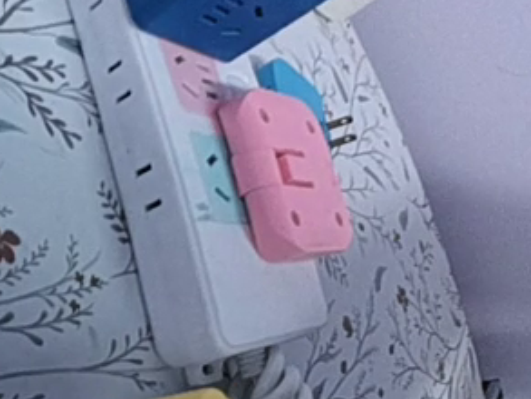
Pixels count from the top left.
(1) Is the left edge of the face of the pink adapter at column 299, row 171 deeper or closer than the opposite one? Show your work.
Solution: Normal (right, down, forward): x=0.78, y=-0.33, z=-0.53
Result: closer
